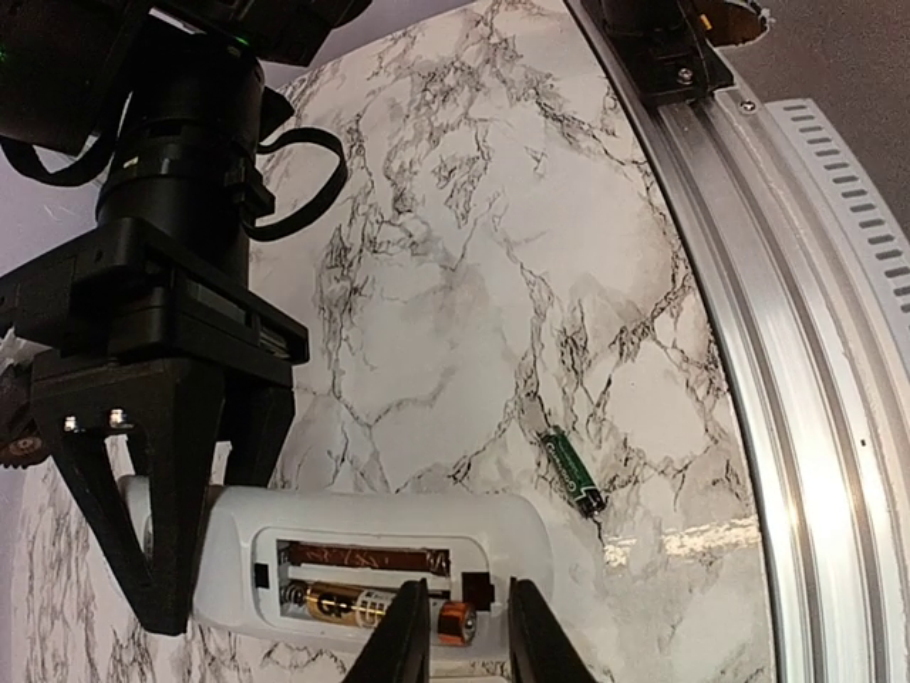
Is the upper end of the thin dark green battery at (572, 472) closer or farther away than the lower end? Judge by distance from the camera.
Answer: Farther away.
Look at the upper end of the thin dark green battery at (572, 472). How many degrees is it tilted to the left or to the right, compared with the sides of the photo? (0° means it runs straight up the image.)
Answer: Left by 30 deg.
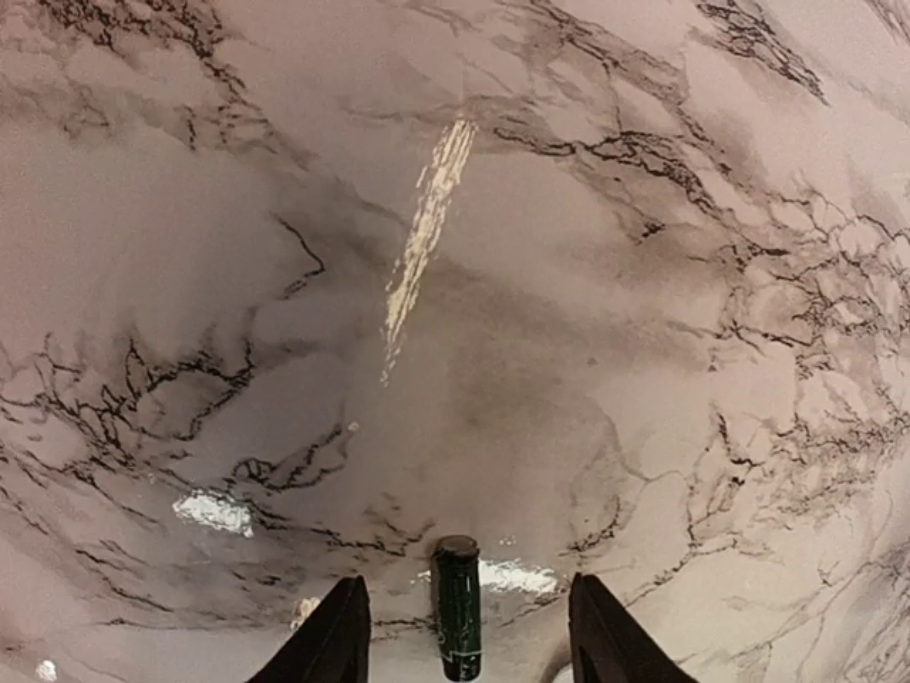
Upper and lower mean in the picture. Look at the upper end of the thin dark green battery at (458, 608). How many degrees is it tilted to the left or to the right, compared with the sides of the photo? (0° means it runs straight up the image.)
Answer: Left by 5 deg.
